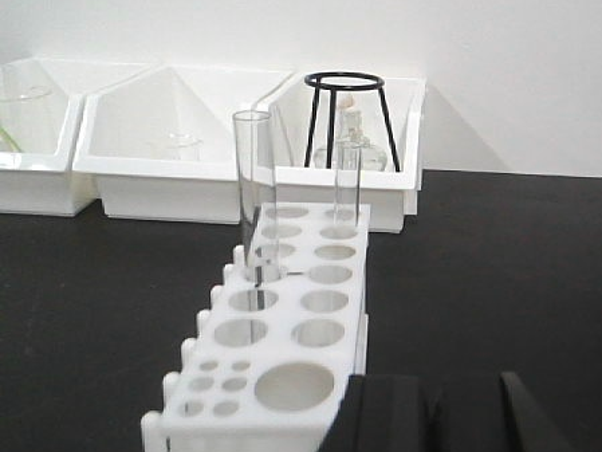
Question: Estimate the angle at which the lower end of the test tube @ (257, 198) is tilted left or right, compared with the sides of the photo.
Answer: 5 degrees right.

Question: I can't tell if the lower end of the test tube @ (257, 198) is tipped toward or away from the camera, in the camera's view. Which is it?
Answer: Away.

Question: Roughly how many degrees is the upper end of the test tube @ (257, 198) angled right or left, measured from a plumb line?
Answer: 1 degree left.

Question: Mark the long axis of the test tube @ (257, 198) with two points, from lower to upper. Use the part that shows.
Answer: (264, 284) and (250, 110)

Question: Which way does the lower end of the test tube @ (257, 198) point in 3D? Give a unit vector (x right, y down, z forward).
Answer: (0.04, 0.92, 0.40)

